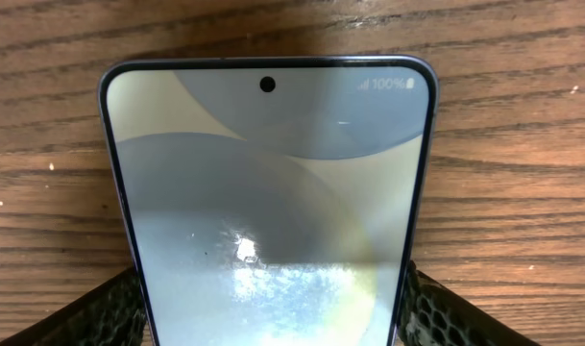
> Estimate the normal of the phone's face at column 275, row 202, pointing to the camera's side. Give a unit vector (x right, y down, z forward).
[0.05, 0.38, -0.92]
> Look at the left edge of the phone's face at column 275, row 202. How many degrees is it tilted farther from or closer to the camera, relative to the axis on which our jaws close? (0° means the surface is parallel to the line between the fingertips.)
1° closer
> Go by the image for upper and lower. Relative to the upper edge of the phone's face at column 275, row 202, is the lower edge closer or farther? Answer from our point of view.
farther
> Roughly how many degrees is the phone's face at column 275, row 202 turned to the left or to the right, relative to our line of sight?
0°
